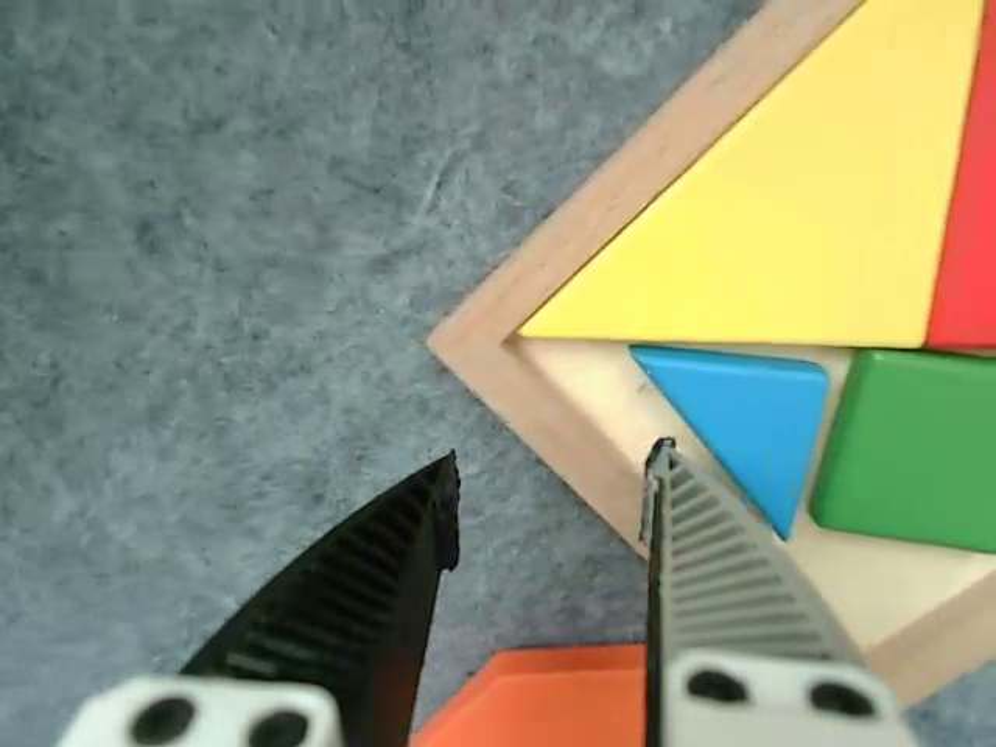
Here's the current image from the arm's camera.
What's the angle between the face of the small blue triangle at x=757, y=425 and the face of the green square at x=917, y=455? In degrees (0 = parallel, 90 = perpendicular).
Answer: 1°
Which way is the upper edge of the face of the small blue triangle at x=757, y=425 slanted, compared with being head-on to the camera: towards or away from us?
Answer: towards
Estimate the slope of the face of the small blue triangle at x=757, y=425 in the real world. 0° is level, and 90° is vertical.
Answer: 1°
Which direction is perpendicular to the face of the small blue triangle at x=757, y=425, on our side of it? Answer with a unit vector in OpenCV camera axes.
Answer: [-0.10, 0.30, -0.95]
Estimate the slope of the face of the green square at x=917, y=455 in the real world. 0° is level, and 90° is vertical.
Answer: 1°
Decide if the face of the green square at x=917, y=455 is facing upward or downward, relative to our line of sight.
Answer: down
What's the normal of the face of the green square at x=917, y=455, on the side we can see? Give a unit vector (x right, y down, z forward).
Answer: [-0.11, 0.30, -0.95]
